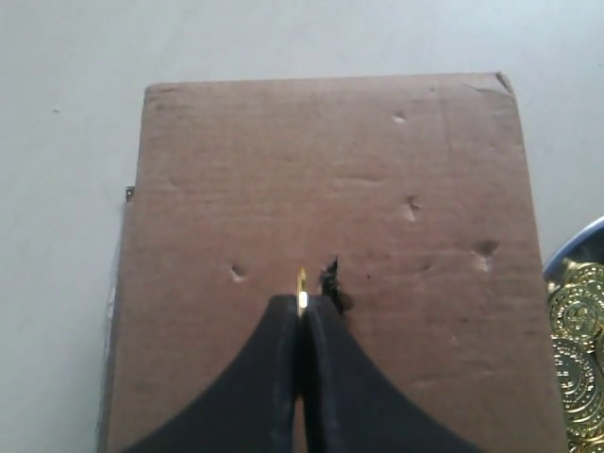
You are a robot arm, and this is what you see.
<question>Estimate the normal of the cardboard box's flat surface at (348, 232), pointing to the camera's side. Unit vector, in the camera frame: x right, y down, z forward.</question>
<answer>(-0.07, -0.25, -0.97)</answer>
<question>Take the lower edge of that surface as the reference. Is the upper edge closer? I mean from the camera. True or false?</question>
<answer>False.</answer>
